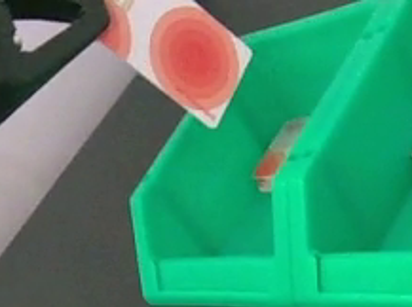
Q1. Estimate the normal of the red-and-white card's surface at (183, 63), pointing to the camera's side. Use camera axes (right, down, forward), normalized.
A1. (0.53, -0.22, -0.82)

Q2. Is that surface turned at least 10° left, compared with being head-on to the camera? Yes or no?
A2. no

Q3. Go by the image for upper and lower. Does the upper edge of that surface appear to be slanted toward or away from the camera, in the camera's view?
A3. away from the camera

